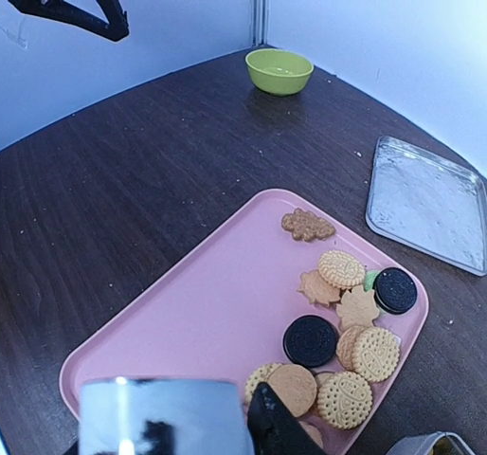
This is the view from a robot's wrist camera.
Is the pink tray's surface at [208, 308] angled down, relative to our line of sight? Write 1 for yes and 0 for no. 0
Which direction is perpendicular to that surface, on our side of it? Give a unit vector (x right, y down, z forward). x=0.07, y=-0.59, z=-0.80
